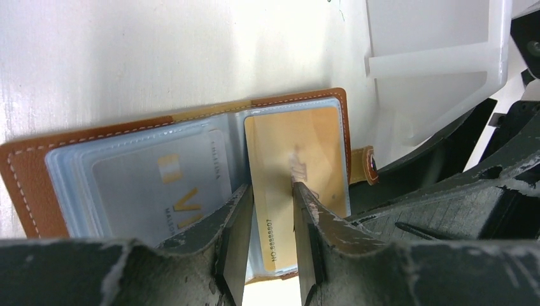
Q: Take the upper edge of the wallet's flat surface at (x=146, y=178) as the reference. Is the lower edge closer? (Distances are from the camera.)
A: no
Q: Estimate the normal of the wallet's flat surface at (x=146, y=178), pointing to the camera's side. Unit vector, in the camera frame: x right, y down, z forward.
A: (0.50, 0.10, -0.86)
